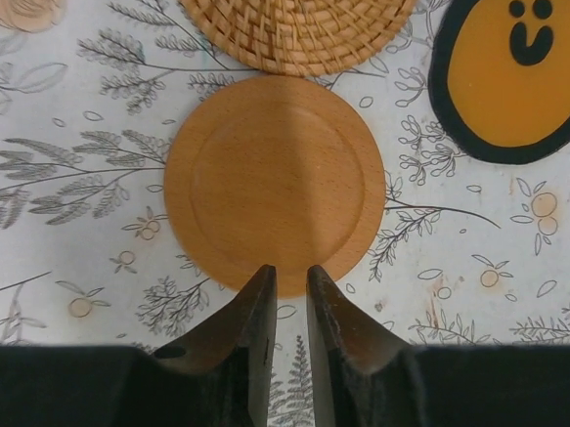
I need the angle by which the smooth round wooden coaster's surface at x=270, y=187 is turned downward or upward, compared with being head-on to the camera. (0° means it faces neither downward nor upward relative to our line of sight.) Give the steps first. Normal (right, down, forward): x=0.09, y=0.07, z=-0.99
Result: 0 deg.
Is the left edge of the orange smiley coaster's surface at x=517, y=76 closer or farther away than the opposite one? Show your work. Normal (right, down, forward): x=0.09, y=0.05, z=-0.99
Result: Closer.
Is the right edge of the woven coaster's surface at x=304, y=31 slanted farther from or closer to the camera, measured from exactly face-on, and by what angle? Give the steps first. Normal (right, down, forward): x=0.10, y=0.05, z=-0.99
Result: 9 deg farther.
